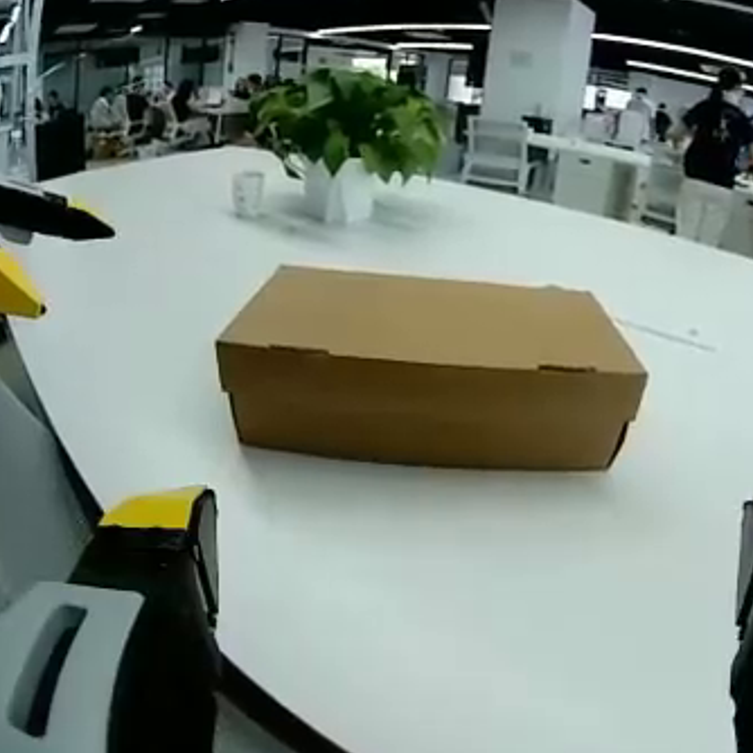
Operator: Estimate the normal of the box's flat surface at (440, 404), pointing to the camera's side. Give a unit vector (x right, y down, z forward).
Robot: [-0.12, 0.58, -0.81]
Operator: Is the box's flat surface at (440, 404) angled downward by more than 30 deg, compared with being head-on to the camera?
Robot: Yes.
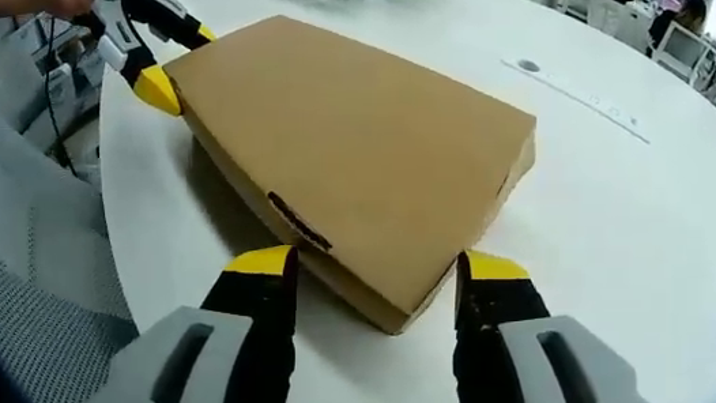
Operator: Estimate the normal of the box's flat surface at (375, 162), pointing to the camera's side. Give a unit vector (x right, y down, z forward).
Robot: [-0.03, -0.57, -0.82]
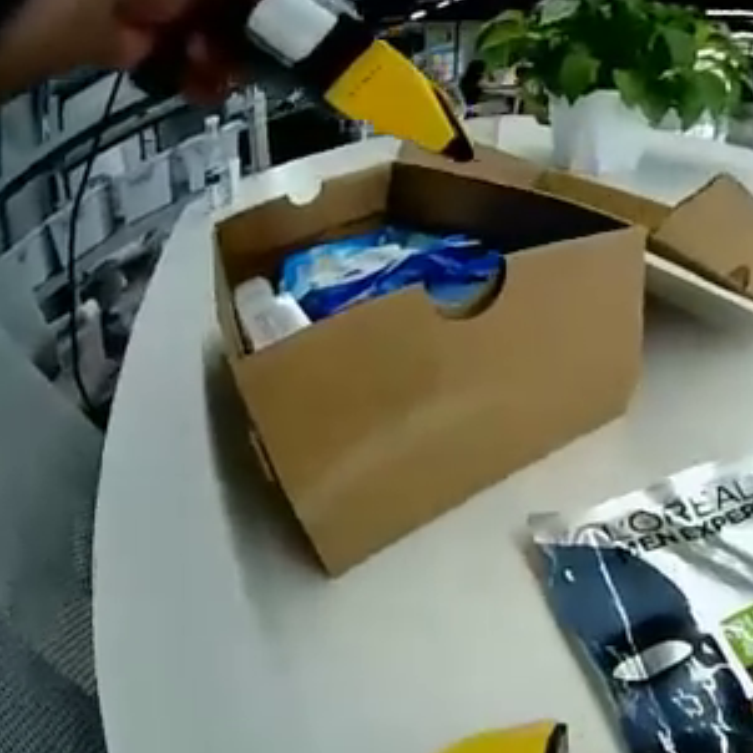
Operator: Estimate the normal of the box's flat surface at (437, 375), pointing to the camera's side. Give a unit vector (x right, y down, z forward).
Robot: [0.34, 0.38, -0.86]
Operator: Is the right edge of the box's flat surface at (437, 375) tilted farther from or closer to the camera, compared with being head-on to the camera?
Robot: Farther.
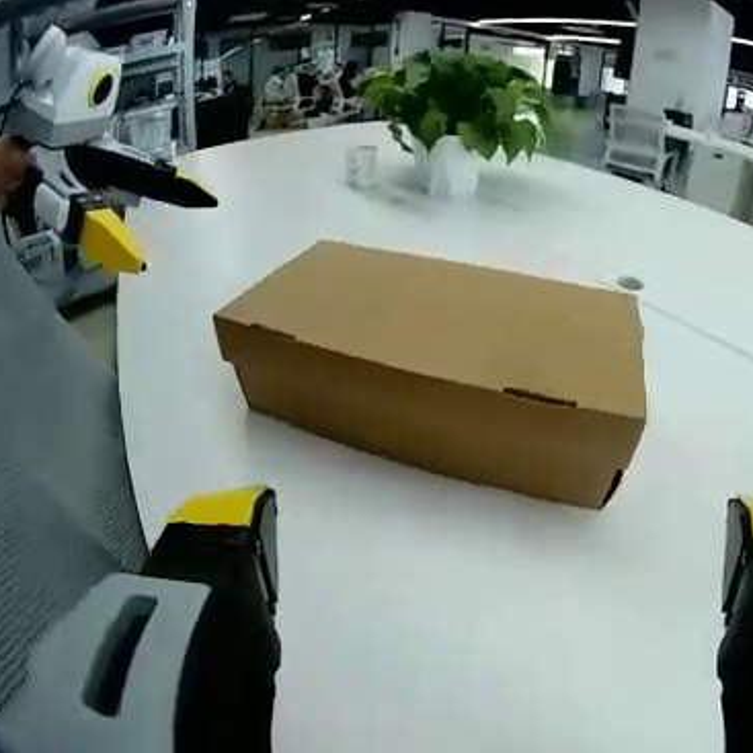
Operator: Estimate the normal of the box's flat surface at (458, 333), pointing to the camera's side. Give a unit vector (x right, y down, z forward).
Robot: [-0.07, -0.77, -0.63]
